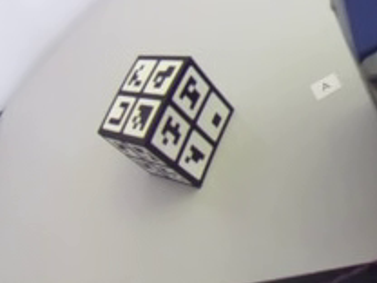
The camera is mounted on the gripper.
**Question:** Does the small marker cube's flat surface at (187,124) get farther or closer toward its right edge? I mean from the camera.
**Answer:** farther

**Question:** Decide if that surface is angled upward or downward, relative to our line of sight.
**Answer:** down

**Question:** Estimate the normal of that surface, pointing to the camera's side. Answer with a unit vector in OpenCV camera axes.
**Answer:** (0.66, 0.13, -0.74)

